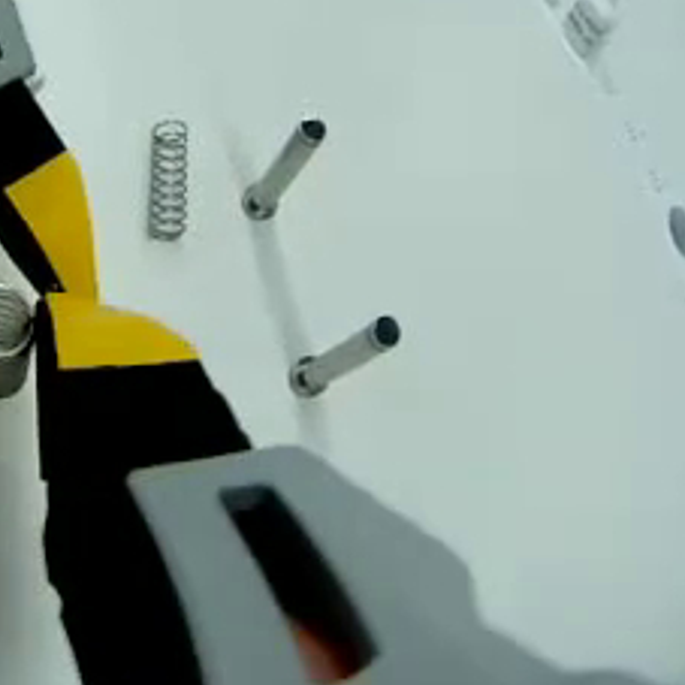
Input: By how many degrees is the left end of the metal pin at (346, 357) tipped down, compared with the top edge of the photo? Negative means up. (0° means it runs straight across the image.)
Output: 31
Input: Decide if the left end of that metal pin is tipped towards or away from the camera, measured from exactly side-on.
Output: away from the camera
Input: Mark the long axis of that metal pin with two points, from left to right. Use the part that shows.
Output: (292, 387) and (398, 324)
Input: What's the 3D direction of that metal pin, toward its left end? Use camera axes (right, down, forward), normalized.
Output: x=-0.48, y=0.29, z=0.83
